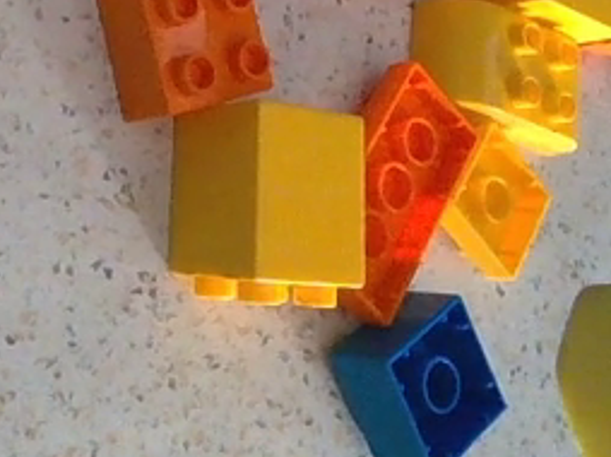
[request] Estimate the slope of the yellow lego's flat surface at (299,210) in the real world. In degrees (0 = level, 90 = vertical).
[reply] 2 degrees.
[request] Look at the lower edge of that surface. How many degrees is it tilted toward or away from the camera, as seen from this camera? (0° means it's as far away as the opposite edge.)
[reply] 2 degrees toward the camera.
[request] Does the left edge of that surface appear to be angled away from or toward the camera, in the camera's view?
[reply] Toward the camera.
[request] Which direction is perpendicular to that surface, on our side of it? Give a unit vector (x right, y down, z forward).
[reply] [0.65, -0.02, -0.76]
